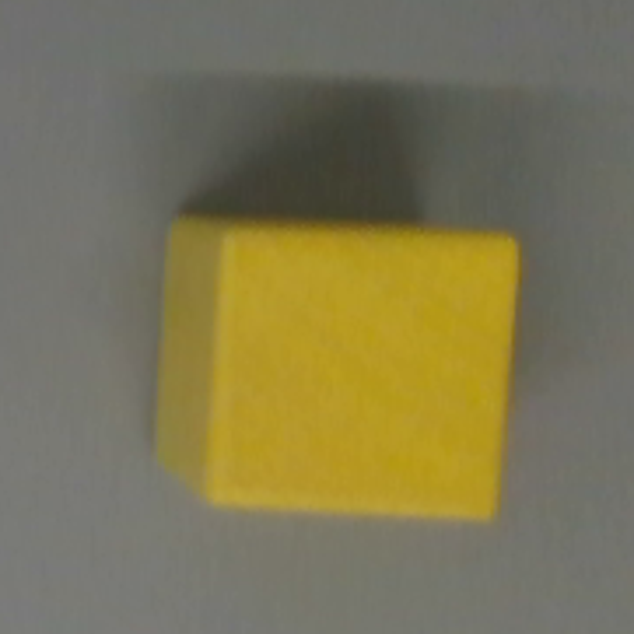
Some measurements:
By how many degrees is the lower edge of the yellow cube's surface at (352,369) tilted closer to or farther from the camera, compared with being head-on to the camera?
farther by 3°
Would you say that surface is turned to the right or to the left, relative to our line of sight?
right
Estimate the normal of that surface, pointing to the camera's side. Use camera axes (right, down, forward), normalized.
x=0.27, y=0.02, z=-0.96
